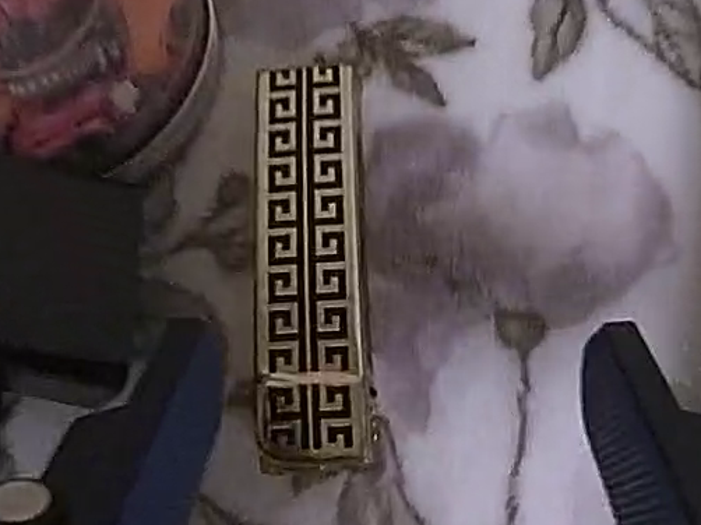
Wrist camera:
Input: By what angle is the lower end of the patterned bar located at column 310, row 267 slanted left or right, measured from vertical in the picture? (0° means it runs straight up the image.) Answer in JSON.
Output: {"direction": "none", "degrees": 0}
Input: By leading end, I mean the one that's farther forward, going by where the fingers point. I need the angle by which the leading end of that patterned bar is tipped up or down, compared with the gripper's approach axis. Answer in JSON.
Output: {"direction": "up", "degrees": 48}
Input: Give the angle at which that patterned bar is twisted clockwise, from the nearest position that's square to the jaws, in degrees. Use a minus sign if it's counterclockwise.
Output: -3
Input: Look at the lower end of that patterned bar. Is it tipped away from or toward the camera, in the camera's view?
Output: toward
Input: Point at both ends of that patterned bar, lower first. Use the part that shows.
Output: column 314, row 471 and column 310, row 63
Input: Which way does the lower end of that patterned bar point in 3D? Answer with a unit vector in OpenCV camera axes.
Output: (0.02, 0.96, -0.29)
